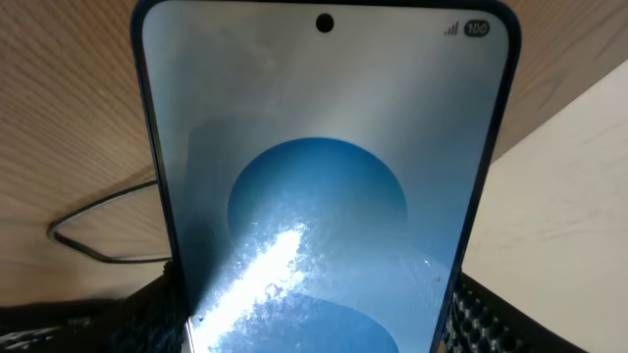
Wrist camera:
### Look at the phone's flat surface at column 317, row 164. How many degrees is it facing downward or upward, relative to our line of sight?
20 degrees down

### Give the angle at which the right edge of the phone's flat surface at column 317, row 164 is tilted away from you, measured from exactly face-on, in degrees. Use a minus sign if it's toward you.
-3

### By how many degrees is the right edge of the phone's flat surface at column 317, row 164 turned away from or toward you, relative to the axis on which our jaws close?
3 degrees toward

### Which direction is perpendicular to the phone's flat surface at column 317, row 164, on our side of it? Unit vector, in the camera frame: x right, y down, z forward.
[-0.05, 0.38, -0.92]

